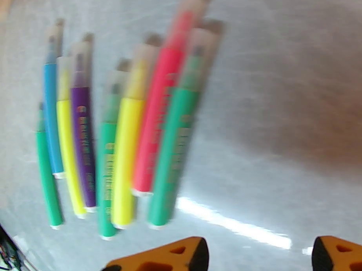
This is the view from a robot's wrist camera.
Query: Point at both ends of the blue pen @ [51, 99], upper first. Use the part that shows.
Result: [56, 19] and [58, 178]
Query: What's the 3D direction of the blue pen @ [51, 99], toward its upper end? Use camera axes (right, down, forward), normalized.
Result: (-0.12, -0.99, 0.01)
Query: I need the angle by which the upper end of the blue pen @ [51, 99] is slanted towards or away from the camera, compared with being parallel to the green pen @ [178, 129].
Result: 19 deg away from the camera
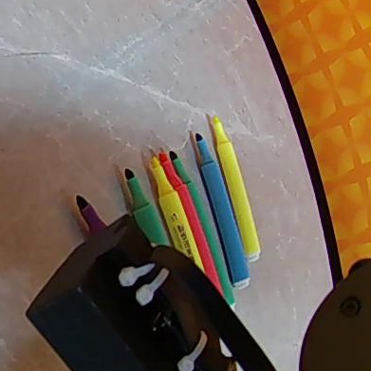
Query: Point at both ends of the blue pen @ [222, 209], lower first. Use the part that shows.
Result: [243, 287] and [196, 132]
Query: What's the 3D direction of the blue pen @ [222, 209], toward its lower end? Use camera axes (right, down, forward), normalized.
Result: (0.34, 0.93, -0.11)
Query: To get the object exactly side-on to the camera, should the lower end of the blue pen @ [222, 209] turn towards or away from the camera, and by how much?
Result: turn it 3 deg away from the camera
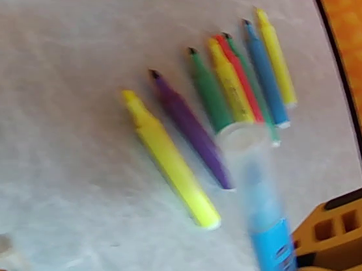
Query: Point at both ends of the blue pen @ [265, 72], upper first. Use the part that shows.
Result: [245, 19] and [283, 126]
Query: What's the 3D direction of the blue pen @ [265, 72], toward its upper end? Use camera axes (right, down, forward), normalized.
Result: (-0.31, -0.95, -0.03)
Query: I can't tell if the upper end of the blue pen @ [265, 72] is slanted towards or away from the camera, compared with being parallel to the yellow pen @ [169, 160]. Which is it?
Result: away from the camera
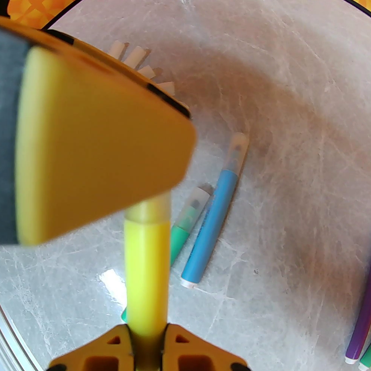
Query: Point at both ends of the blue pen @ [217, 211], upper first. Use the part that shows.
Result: [242, 133] and [186, 287]
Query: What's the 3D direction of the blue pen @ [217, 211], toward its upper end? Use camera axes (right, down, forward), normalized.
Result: (0.36, -0.88, 0.30)
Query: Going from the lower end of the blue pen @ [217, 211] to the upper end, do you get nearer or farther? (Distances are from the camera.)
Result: farther
